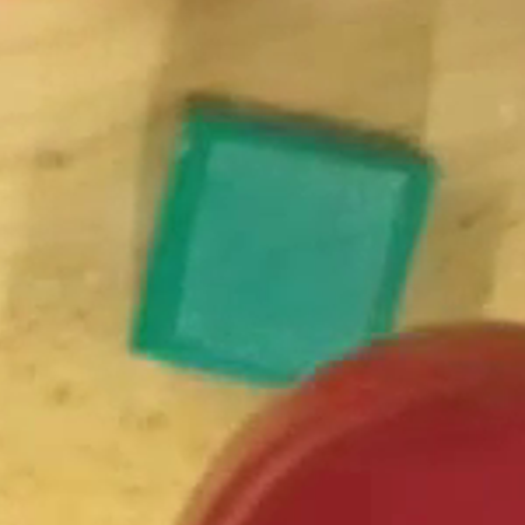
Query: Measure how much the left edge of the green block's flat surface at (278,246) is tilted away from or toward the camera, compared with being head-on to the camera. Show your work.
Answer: Normal (right, down, forward): (-0.01, 0.18, -0.98)
Result: 0°
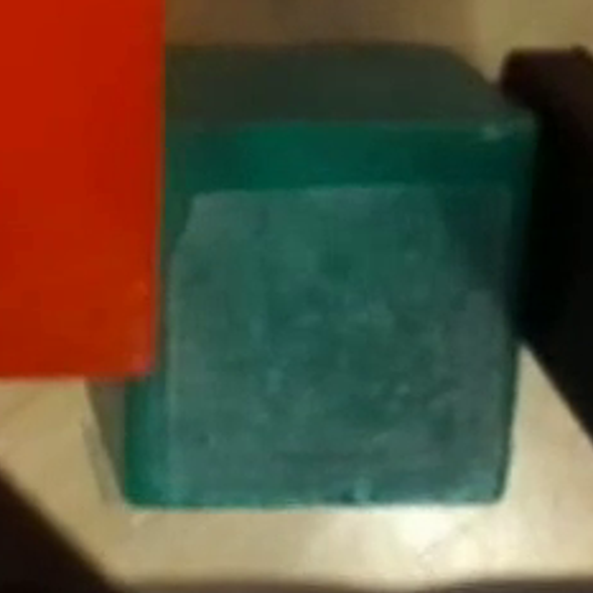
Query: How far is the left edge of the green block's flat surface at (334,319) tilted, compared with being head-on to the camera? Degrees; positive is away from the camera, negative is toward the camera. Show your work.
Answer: Normal (right, down, forward): (0.23, 0.35, -0.91)
Result: -15
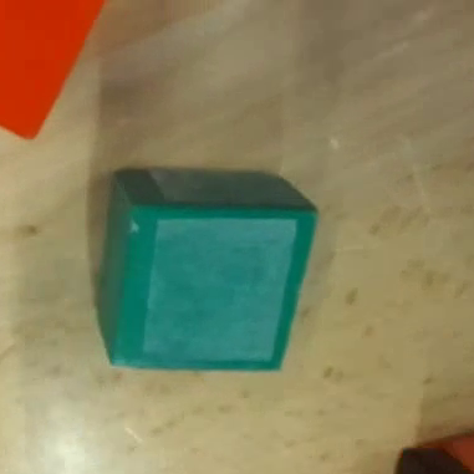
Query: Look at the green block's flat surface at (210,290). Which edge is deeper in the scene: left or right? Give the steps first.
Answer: Normal (right, down, forward): (0.25, 0.32, -0.91)
Result: the right edge
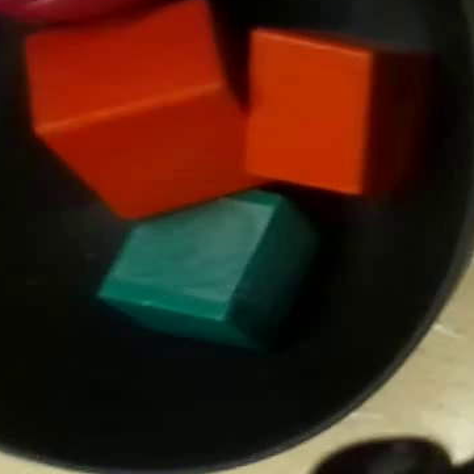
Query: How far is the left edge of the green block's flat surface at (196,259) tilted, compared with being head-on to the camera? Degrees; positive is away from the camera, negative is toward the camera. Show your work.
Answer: Normal (right, down, forward): (-0.39, -0.37, -0.84)
Result: 27
